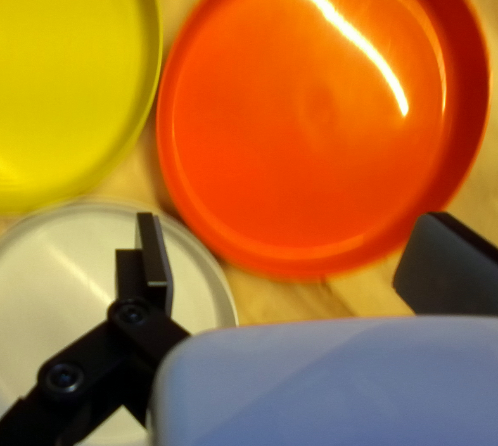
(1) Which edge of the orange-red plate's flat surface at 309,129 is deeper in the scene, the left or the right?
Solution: the right edge
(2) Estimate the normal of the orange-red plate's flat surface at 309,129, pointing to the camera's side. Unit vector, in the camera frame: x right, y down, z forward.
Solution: x=0.26, y=0.19, z=-0.95
